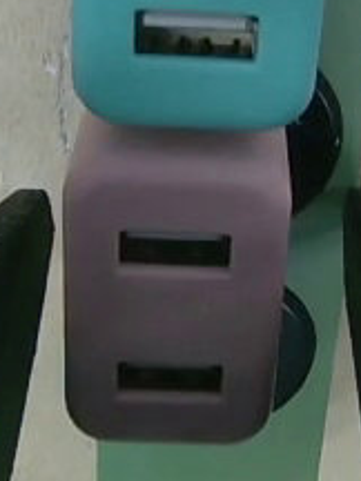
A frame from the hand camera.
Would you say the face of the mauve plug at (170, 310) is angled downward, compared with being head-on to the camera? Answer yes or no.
Yes.
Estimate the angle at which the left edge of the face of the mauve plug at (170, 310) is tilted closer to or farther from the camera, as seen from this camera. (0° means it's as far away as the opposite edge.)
Farther by 2°.
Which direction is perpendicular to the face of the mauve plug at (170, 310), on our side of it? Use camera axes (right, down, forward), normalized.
(-0.02, 0.54, -0.84)
